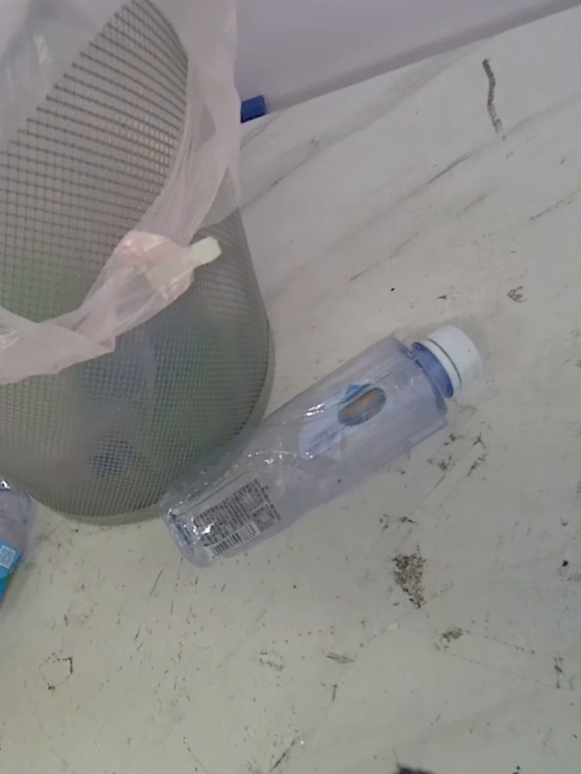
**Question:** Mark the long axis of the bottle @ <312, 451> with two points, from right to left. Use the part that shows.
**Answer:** <474, 345> and <175, 541>

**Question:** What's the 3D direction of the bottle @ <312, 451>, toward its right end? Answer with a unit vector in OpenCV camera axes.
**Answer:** [0.82, -0.53, 0.18]

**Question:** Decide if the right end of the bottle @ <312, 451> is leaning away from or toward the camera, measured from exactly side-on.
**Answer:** away

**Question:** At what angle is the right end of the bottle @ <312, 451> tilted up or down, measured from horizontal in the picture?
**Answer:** 33° up

